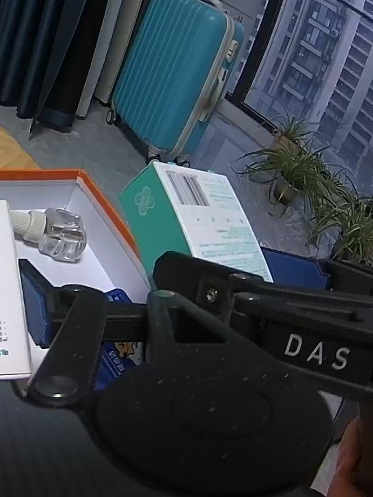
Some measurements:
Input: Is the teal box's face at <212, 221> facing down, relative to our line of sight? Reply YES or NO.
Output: NO
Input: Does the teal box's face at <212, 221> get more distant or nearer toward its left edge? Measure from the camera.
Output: Nearer.
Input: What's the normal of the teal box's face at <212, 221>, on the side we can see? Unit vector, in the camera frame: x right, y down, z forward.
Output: x=0.69, y=-0.49, z=-0.54
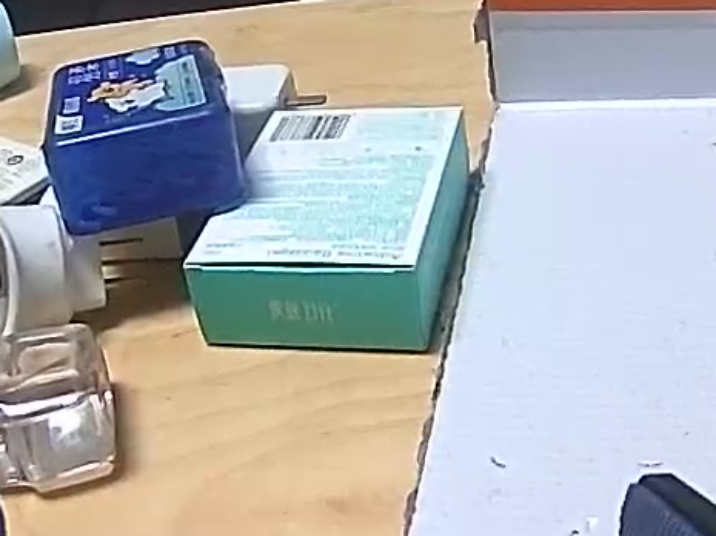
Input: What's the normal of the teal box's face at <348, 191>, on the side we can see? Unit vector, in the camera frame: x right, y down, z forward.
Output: x=-0.14, y=-0.82, z=-0.55
